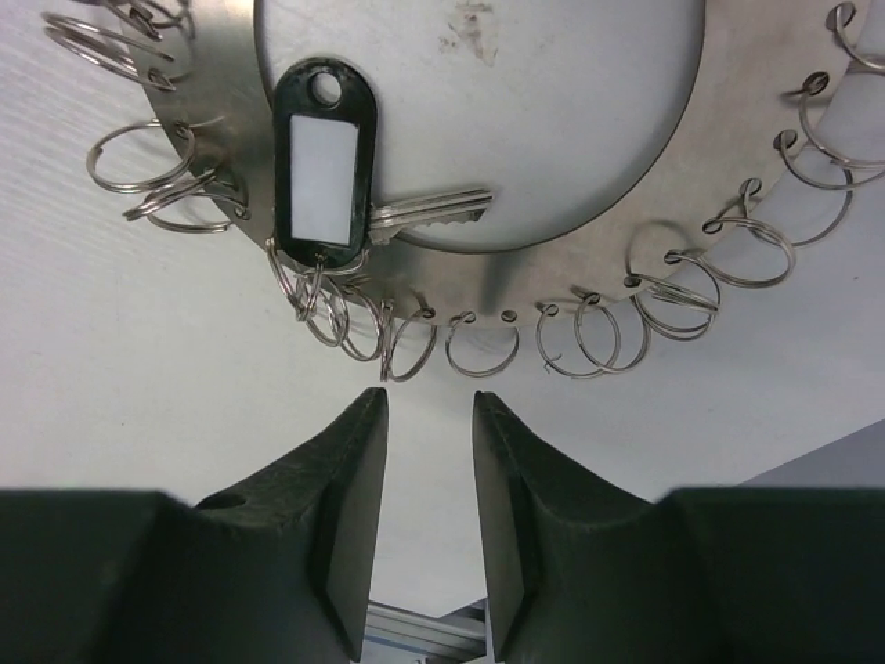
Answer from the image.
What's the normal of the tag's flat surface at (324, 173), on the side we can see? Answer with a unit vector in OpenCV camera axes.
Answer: [0.01, 0.63, -0.77]
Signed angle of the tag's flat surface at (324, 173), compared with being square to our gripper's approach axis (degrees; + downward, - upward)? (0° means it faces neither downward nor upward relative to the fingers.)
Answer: -11
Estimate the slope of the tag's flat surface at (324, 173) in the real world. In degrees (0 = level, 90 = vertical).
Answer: 9°
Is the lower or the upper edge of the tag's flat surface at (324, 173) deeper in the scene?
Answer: lower
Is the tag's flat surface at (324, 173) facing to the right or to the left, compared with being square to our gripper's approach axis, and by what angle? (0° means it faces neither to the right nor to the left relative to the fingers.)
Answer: 0°
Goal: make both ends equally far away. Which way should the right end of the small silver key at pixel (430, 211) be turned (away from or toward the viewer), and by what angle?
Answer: turn it 11° away from the viewer
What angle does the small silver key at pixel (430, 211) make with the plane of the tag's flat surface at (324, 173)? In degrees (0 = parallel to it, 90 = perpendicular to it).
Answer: 4°
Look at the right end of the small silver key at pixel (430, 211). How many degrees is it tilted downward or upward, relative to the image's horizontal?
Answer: 11° up
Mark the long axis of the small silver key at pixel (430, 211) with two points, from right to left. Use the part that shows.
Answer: (494, 200) and (366, 224)
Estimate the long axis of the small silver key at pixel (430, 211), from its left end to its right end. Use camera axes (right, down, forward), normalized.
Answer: [0.97, -0.14, -0.20]
